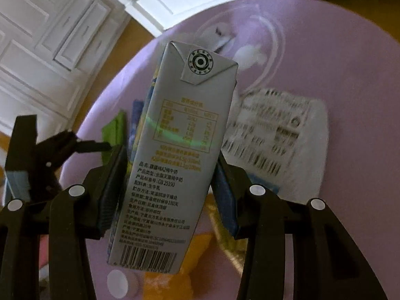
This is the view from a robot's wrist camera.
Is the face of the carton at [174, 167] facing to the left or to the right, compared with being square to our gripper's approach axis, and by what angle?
To the right by 6 deg
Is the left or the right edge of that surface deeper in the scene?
The right edge
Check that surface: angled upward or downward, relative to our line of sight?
Downward
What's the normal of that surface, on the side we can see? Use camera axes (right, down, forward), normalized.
x=0.27, y=0.07, z=-0.96
